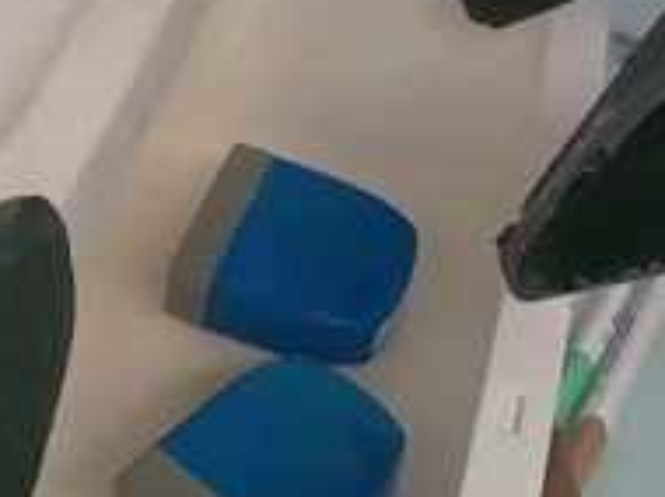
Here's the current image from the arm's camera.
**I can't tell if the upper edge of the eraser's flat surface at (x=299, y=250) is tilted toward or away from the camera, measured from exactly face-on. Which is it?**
away

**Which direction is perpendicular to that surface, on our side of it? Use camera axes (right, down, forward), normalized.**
[0.05, -0.57, -0.82]

